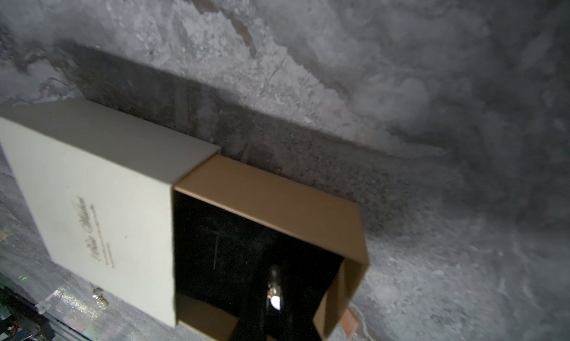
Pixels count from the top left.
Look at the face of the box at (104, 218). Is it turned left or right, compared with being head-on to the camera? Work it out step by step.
Normal (right, down, forward): (-0.23, 0.43, -0.87)
Result: left
